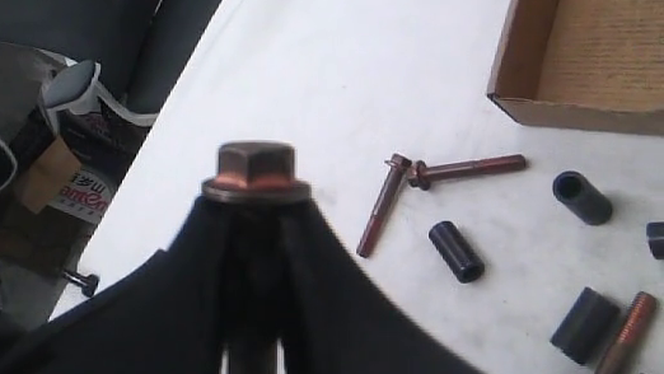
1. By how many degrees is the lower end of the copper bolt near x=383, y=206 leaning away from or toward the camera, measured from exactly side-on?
away from the camera by 1°
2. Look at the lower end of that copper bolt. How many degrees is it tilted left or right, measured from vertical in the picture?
left by 22°
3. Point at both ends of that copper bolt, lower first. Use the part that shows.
x=363, y=257 and x=403, y=156
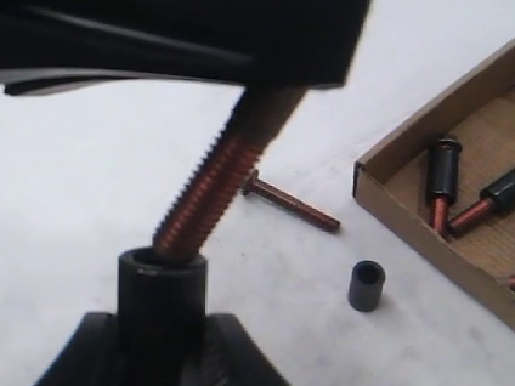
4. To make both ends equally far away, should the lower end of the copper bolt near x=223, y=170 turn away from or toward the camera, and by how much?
turn it toward the camera by 12°
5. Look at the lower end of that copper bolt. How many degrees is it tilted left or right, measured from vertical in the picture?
left by 32°
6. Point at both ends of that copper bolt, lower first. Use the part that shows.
x=166, y=261 and x=283, y=75
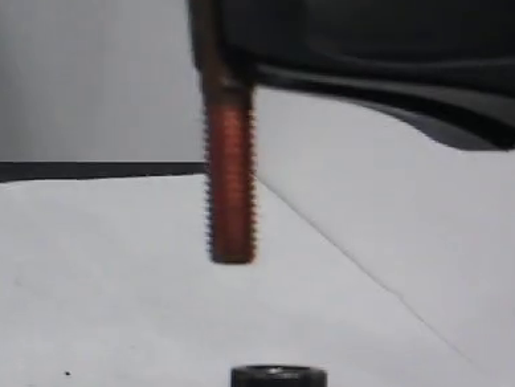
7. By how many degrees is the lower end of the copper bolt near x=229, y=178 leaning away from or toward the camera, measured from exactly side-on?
toward the camera by 1°
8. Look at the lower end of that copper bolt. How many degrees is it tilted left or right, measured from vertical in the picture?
right by 3°
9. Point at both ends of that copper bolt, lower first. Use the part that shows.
x=233, y=264 and x=224, y=88
